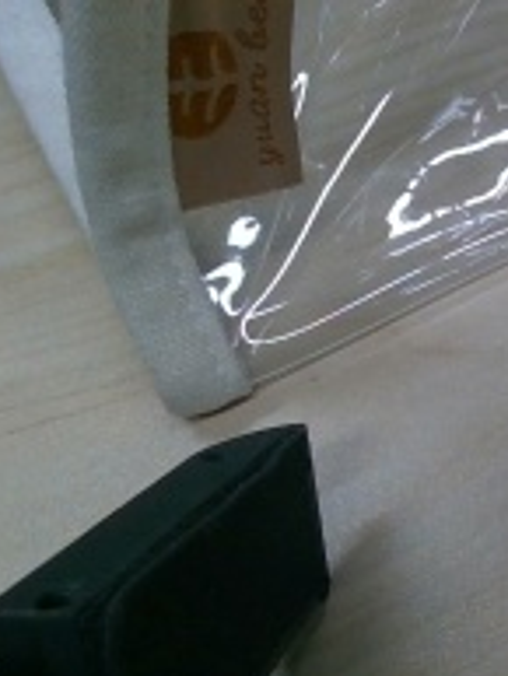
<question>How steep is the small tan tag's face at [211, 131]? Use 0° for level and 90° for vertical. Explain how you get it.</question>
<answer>Normal (right, down, forward): [0.51, 0.51, -0.69]
Up: [-0.39, -0.51, -0.77]
Result: 86°</answer>
